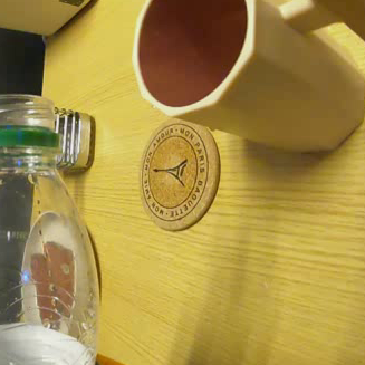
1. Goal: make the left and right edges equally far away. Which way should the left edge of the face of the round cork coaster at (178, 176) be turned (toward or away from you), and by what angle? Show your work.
Normal (right, down, forward): x=-0.72, y=-0.12, z=-0.69
Result: turn it toward me by 47°
